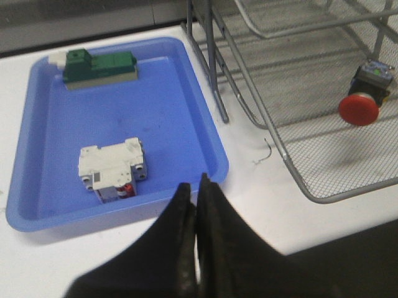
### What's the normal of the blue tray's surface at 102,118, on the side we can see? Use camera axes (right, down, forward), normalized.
(-0.04, -0.62, -0.78)

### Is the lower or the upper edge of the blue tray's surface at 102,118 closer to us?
Lower.

